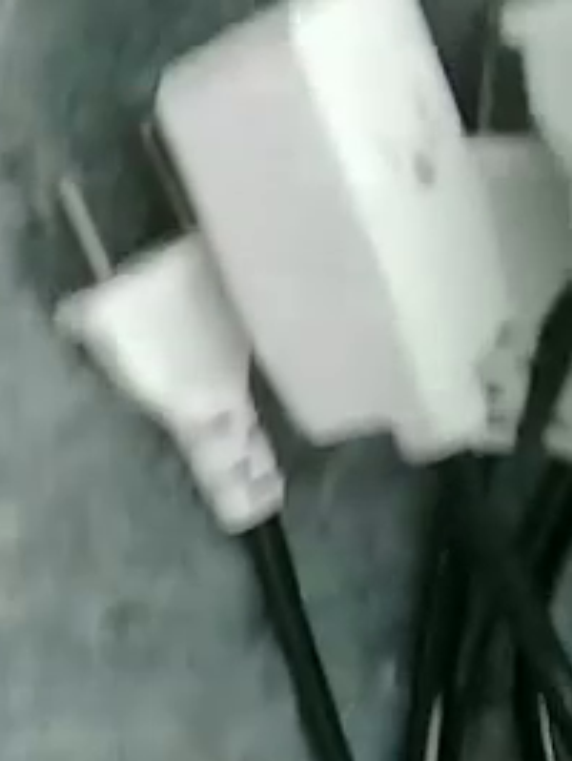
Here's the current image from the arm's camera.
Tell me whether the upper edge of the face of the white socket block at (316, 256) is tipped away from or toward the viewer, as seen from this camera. Toward
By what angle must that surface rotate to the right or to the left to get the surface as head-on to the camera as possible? Turn it right by 14 degrees
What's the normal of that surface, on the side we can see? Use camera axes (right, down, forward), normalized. (-0.24, 0.37, -0.90)
